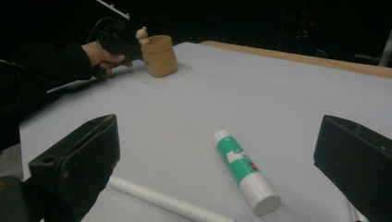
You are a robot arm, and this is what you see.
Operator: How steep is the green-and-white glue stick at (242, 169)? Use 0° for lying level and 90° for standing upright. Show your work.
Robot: Ends: upper (217, 131); lower (270, 212)
Axis, lower to upper (right, down, forward): [-0.29, -0.49, 0.82]
Up: [-0.14, -0.83, -0.54]
Result: 0 degrees
